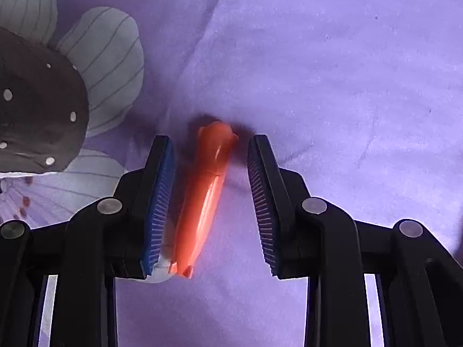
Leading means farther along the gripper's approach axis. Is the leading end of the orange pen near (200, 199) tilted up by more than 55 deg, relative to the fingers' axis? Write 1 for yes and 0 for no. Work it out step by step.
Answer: Ends: upper (219, 121); lower (180, 276)
Axis, lower to upper (right, down, forward): [0.24, -0.96, -0.18]
Fingers: [-0.06, -0.57, 0.82]
Result: 1
